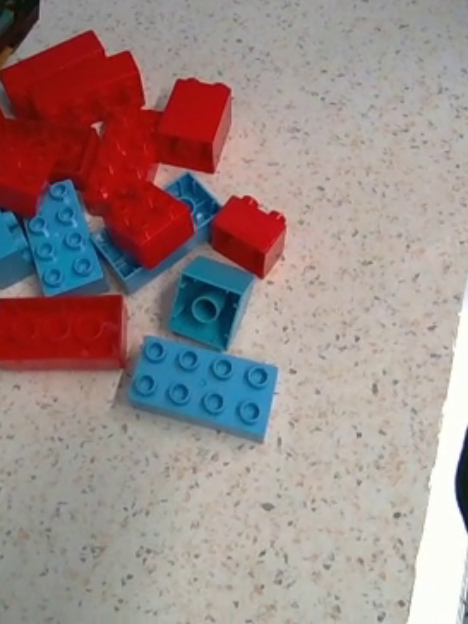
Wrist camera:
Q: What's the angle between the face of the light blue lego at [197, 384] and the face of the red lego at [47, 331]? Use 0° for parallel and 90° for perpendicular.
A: 2°
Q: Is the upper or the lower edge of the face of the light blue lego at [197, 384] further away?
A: upper
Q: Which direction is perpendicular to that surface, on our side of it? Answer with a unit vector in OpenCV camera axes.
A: (-0.01, -0.34, -0.94)
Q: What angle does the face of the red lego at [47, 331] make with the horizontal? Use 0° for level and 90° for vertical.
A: 2°
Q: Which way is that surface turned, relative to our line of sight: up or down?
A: up
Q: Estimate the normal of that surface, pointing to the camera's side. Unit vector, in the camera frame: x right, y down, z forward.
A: (0.02, -0.35, -0.94)
